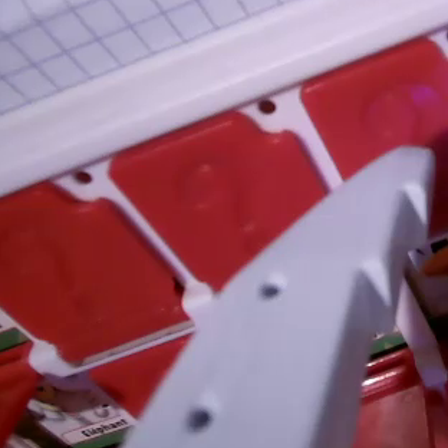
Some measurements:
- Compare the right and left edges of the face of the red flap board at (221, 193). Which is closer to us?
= right
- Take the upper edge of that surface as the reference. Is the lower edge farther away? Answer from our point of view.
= yep
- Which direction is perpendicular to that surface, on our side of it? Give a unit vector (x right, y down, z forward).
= x=-0.10, y=0.63, z=-0.77
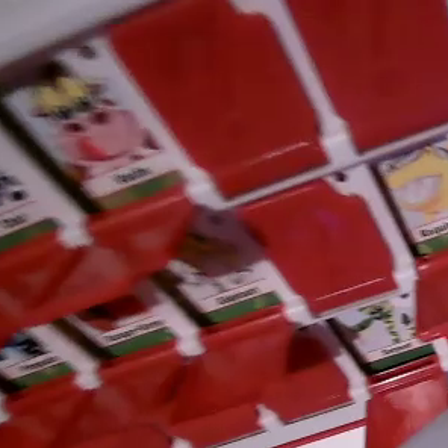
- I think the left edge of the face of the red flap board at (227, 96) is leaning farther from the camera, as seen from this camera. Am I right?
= yep
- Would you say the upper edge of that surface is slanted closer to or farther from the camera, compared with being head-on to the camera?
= closer
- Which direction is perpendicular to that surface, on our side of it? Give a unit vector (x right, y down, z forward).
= x=-0.14, y=0.52, z=-0.84
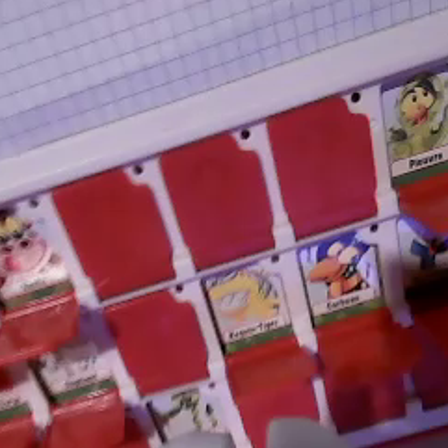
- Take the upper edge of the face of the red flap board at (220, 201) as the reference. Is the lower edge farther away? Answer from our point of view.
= yep
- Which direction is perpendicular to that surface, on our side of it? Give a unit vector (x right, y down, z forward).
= x=0.15, y=0.31, z=-0.94
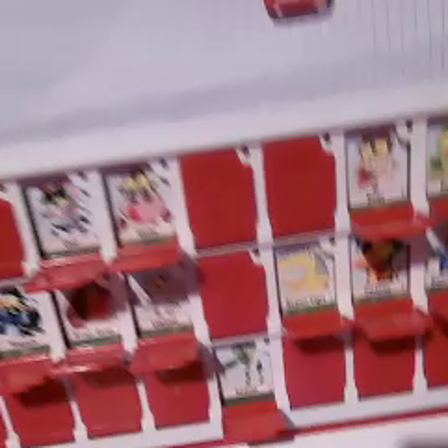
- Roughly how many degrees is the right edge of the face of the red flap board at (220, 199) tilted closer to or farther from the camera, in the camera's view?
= 1° farther
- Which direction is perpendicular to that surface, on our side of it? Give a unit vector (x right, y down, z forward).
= x=0.02, y=0.18, z=-0.98
